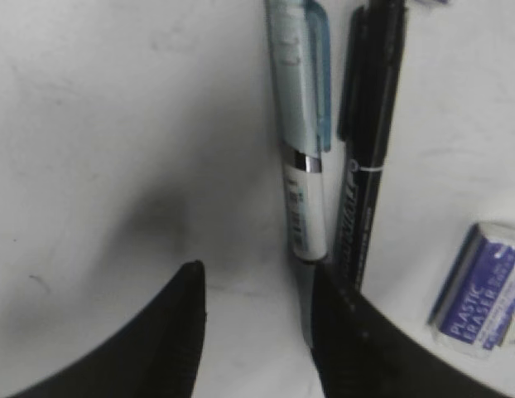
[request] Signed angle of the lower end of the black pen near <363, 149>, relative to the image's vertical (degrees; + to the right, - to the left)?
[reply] -7
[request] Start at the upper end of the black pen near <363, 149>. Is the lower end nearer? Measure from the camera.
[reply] No.
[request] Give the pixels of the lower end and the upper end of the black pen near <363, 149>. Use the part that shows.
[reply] <346, 286> and <383, 0>
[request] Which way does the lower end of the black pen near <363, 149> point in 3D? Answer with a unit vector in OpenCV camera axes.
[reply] x=-0.02, y=0.91, z=0.42
